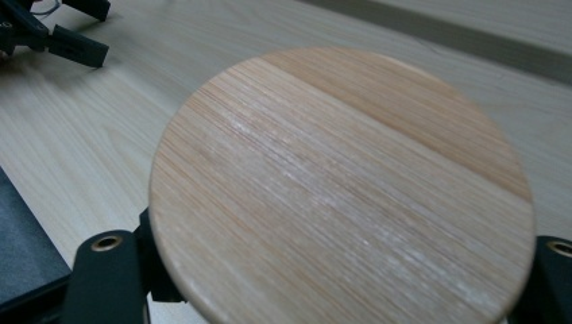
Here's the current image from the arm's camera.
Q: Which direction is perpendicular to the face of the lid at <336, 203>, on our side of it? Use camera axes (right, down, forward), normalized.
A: [-0.01, -0.55, -0.84]
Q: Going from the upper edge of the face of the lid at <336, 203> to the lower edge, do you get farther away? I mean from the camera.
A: No.
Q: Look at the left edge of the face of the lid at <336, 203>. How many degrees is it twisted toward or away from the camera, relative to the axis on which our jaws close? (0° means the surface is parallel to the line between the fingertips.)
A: 1° away.
